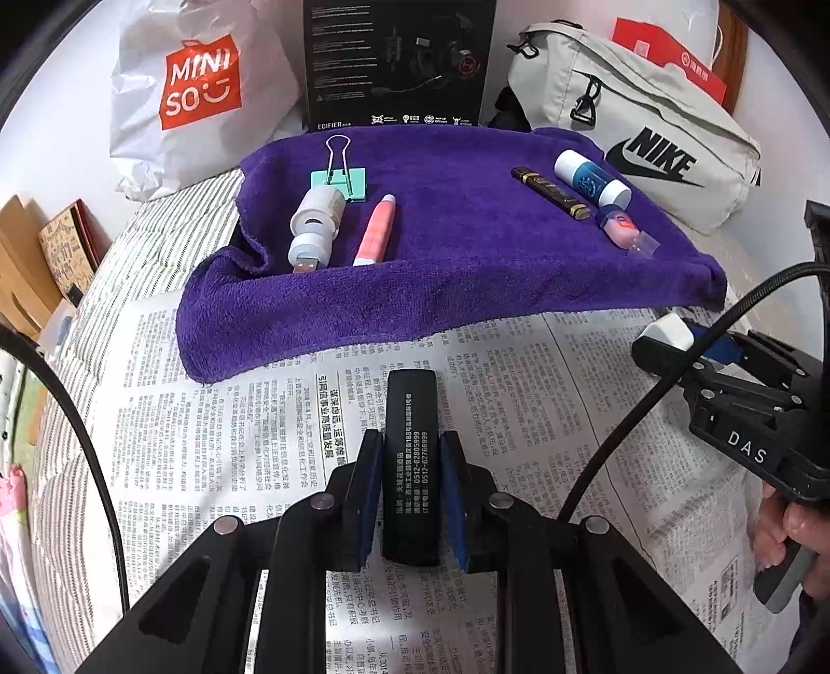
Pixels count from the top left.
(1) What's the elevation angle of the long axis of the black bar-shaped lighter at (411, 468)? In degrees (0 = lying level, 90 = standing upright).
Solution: 3 degrees
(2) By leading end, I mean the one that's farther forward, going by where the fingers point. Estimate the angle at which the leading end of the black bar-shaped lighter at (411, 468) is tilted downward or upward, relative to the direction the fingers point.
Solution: 46 degrees up
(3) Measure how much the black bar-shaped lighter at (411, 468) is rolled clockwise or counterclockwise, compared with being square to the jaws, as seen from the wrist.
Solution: 2 degrees CW
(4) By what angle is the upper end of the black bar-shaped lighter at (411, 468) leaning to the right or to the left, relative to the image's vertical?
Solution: 1 degree right
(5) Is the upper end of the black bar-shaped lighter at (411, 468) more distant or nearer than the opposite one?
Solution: more distant
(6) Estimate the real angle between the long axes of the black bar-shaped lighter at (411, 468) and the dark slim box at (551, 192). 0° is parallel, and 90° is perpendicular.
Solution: 34 degrees
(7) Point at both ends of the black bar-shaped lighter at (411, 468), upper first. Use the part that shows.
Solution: (413, 368) and (409, 566)
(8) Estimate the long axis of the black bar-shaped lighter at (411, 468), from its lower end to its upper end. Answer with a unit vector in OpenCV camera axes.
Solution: [0.01, -0.84, 0.55]
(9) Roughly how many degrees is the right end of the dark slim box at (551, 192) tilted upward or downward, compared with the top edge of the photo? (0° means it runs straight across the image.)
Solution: 34 degrees down
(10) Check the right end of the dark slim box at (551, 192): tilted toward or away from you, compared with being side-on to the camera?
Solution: toward
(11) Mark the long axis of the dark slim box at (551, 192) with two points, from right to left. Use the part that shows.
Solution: (589, 219) and (512, 167)
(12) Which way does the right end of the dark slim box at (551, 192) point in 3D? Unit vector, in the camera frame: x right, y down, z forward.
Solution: [0.55, 0.70, -0.45]
